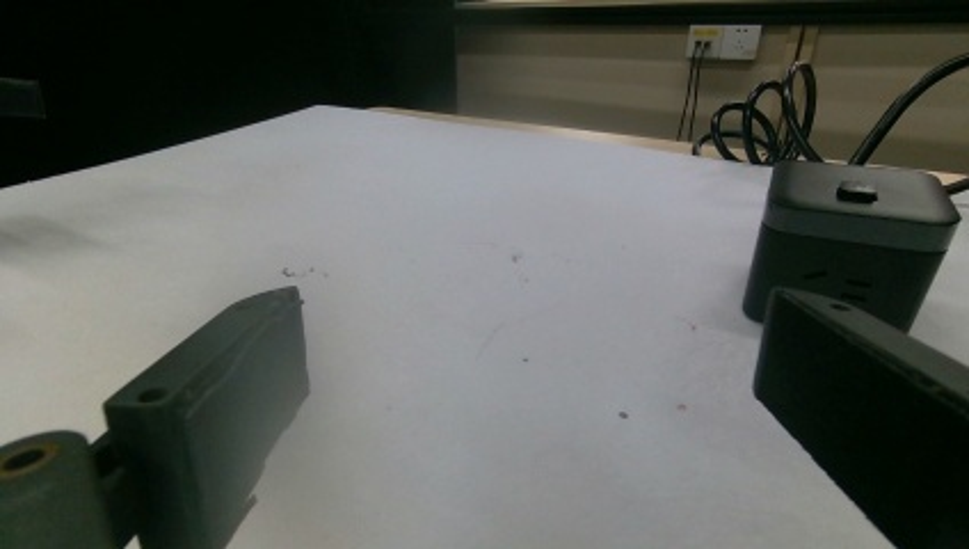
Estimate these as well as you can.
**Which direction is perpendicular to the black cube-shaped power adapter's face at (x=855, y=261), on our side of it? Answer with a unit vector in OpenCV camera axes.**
(-0.49, 0.46, -0.74)

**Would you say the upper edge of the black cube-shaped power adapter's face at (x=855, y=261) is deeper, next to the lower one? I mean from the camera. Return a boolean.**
False

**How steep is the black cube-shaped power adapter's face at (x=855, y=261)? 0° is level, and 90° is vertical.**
90°.

